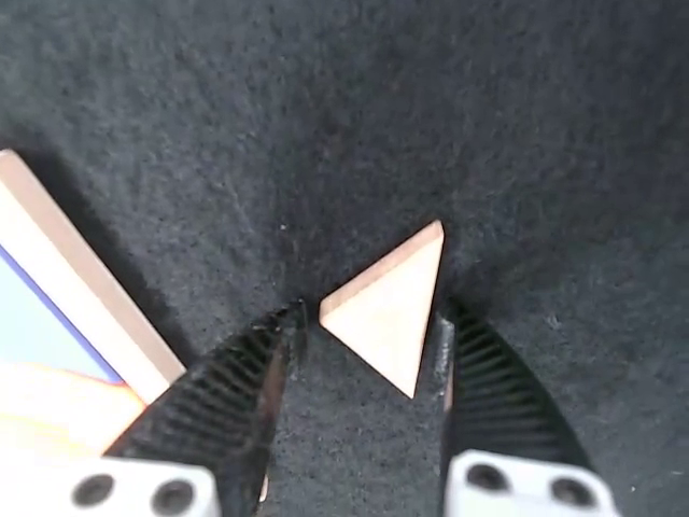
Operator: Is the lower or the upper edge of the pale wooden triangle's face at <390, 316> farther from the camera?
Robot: the lower edge
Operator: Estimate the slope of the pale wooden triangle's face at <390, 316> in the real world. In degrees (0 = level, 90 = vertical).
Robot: 2 degrees
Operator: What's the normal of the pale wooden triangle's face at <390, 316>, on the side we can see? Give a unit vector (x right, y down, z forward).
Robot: [0.05, 0.58, -0.81]
